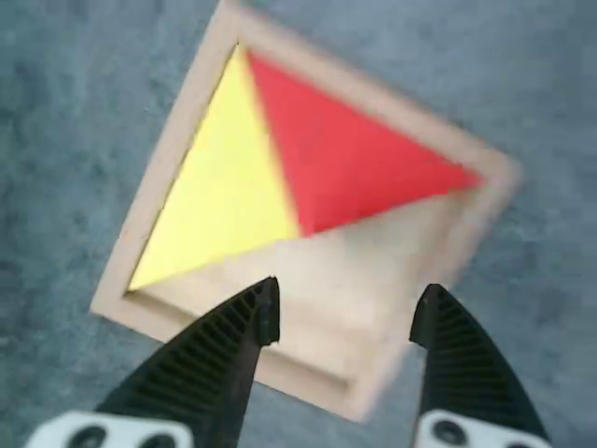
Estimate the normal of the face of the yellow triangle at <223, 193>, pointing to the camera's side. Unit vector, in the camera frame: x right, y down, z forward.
x=-0.03, y=0.23, z=-0.97
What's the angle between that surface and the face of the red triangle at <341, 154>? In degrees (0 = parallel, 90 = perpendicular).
1°.
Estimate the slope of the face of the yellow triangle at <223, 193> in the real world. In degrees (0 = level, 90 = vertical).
2°.
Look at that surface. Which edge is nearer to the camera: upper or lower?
Upper.
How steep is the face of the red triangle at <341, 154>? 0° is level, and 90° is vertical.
2°.
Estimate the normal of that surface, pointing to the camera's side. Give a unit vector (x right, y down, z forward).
x=-0.03, y=0.21, z=-0.98
